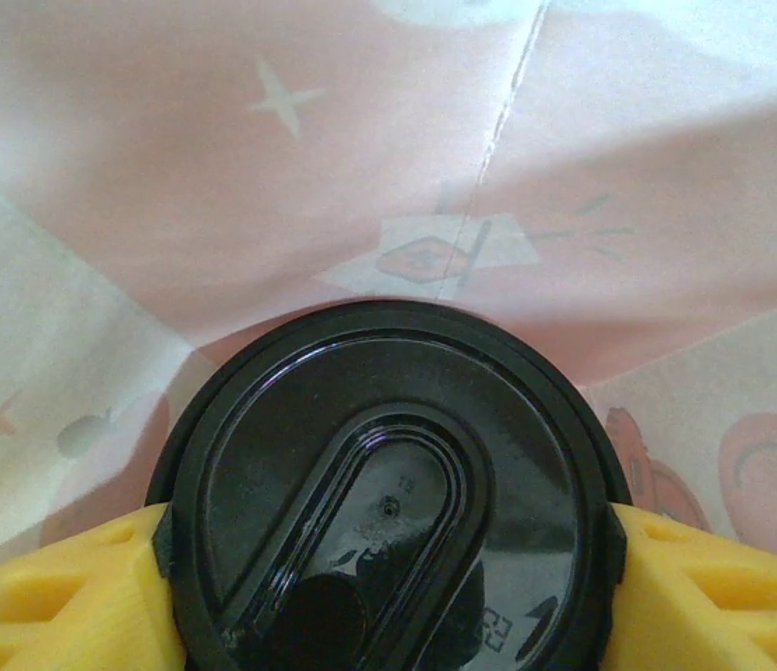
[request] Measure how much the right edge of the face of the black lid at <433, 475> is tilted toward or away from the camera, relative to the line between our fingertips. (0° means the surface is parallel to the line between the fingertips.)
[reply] away by 1 deg
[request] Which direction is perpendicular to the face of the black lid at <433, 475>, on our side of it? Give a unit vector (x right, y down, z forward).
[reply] [0.01, -0.32, -0.95]
